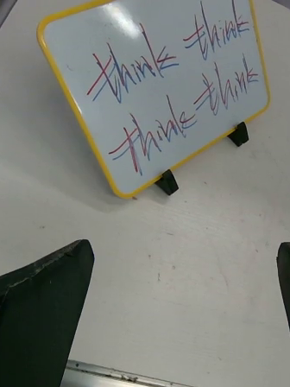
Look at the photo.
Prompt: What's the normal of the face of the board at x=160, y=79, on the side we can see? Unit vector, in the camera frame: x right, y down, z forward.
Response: [0.49, 0.22, -0.84]

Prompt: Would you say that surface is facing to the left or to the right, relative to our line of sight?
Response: right

